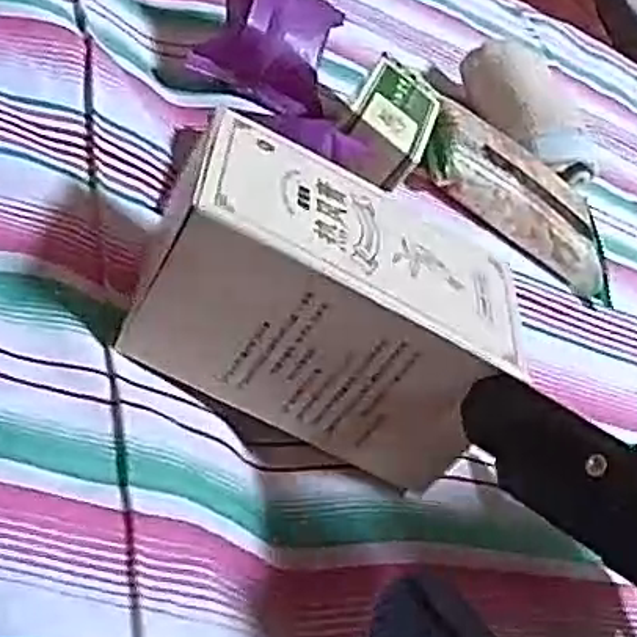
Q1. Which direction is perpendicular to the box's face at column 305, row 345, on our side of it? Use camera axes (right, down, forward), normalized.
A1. (-0.05, 0.65, -0.75)

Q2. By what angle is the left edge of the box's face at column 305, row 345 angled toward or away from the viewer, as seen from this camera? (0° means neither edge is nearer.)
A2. away by 5 degrees

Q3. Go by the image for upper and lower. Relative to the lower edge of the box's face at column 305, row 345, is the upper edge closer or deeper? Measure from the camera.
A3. closer

